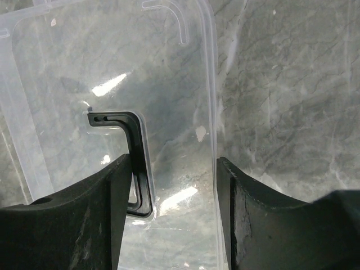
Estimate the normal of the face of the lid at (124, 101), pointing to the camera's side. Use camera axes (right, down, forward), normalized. (-0.33, 0.32, -0.89)
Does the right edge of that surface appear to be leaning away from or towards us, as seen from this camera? Towards
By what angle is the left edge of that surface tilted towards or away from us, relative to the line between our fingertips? 18 deg away
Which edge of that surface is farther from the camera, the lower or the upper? Lower
